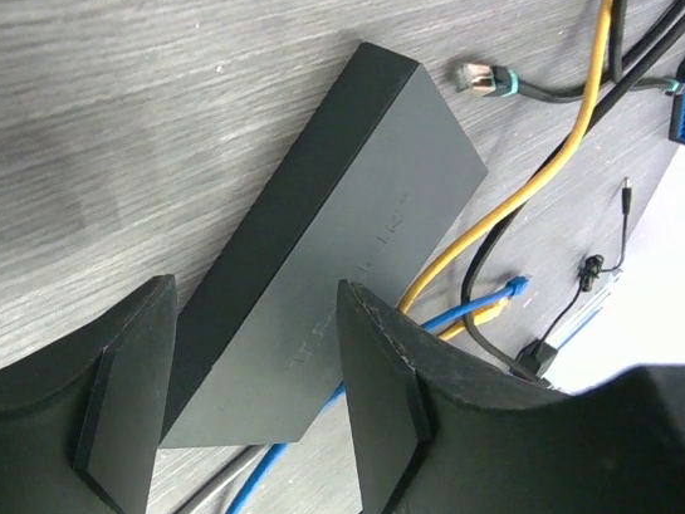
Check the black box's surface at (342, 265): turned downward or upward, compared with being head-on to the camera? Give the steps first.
Normal (right, down, forward): [0.68, 0.51, -0.53]
Result: down

